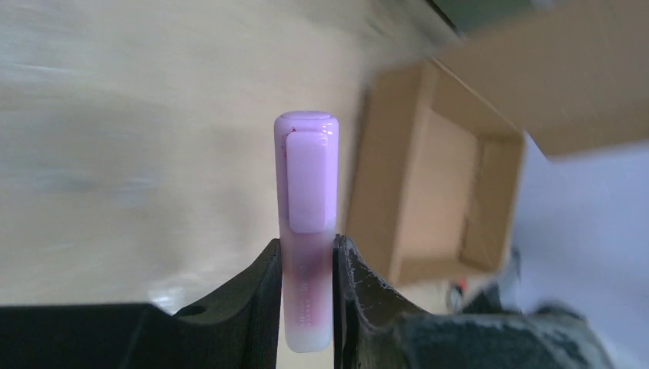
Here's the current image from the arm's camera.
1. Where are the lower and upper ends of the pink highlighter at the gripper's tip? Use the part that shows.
(309, 352) and (303, 111)
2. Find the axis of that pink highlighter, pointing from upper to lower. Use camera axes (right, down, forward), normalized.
x=-0.01, y=0.91, z=0.42
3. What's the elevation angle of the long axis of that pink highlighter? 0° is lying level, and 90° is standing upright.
16 degrees
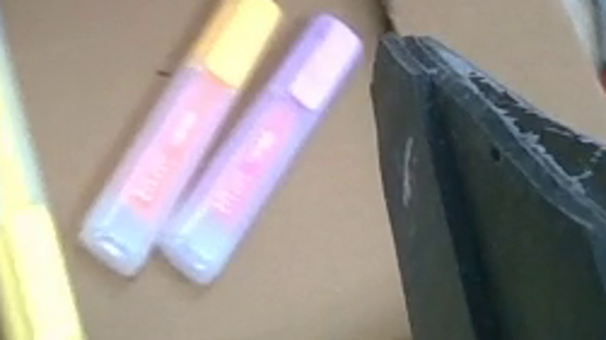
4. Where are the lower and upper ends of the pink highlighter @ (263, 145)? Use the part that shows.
(181, 272) and (342, 22)
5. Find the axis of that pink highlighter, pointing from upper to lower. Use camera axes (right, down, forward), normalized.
x=-0.45, y=0.73, z=-0.51
